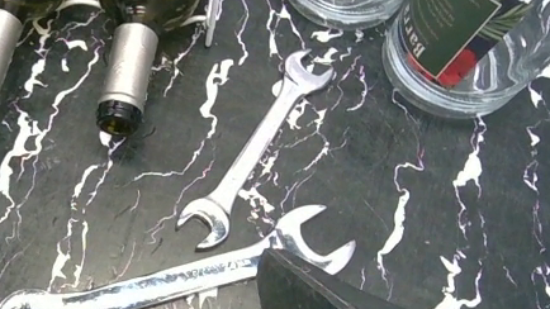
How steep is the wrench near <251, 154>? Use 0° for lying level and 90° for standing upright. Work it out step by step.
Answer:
Ends: upper <316, 56>; lower <190, 244>
Axis, lower to upper (right, down, forward): x=0.46, y=-0.74, z=0.50
Up: x=0.21, y=-0.44, z=-0.87
Result: 1 degree
